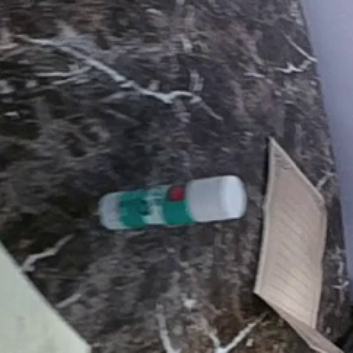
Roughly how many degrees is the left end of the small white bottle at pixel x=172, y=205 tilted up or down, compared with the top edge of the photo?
9 degrees down

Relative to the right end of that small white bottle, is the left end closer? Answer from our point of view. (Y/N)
N

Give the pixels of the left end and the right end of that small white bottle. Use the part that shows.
x=99, y=216 and x=245, y=193

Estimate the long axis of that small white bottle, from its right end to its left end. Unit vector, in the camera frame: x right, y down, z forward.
x=-0.82, y=0.16, z=0.54

